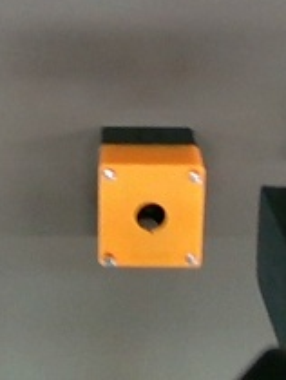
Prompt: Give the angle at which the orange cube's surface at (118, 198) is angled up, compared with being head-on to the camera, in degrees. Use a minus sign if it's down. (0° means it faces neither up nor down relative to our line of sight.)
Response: -29

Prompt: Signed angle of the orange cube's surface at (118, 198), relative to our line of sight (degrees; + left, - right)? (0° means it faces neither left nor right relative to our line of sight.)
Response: 0

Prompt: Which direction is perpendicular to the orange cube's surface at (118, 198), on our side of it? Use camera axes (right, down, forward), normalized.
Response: (0.03, 0.47, -0.88)

